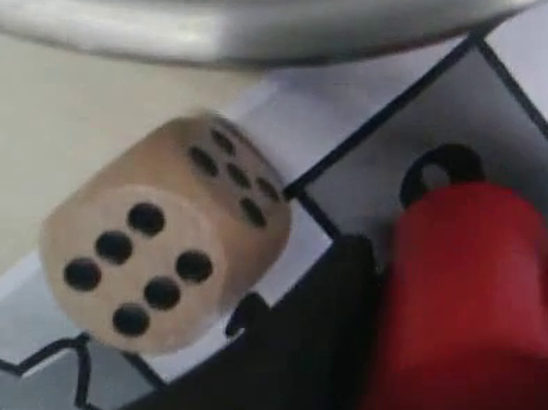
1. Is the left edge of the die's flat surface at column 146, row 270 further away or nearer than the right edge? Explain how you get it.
Normal (right, down, forward): [-0.17, 0.30, -0.94]
Result: further away
